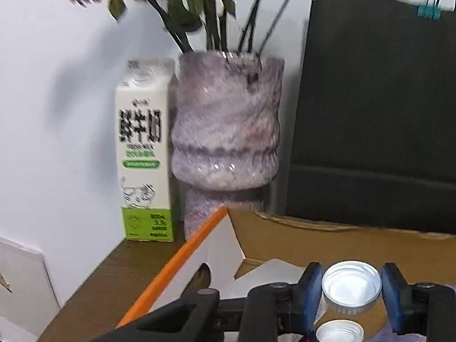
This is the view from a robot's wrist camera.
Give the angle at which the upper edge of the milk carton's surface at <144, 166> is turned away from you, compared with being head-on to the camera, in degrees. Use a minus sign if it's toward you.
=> -17
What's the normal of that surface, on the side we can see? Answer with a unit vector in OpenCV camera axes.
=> [-0.06, 0.28, -0.96]
